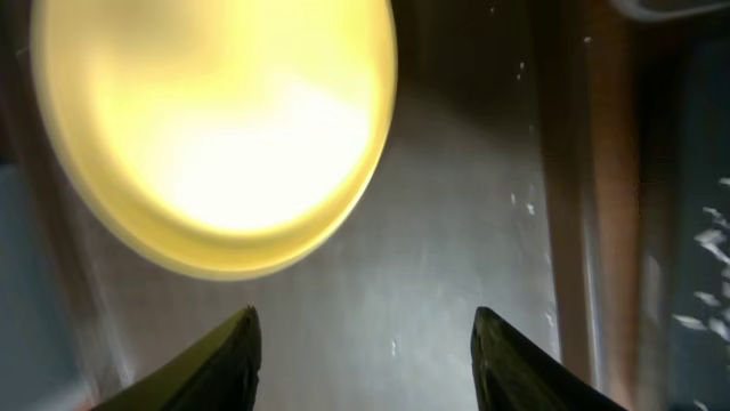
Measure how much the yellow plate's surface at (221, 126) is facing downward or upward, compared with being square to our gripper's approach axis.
up by 11°

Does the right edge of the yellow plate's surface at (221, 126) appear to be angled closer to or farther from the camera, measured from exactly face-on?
closer

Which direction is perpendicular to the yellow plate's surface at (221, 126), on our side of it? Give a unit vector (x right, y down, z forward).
[-0.27, 0.23, -0.94]

